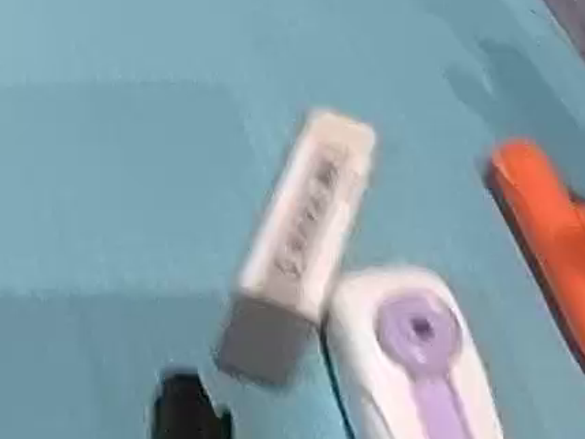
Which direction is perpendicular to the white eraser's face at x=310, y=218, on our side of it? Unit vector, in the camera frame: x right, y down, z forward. x=0.19, y=-0.64, z=-0.74
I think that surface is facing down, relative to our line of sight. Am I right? Nope.
